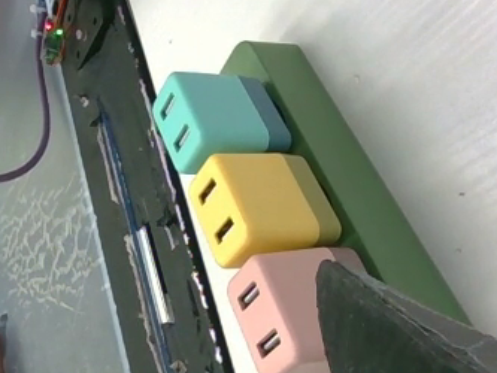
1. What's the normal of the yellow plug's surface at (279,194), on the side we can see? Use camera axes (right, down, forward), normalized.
x=0.46, y=-0.61, z=-0.65
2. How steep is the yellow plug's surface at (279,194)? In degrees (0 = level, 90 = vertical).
88 degrees
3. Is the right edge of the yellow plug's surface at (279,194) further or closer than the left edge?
further
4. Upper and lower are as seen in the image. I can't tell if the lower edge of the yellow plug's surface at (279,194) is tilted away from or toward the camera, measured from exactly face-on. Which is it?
toward
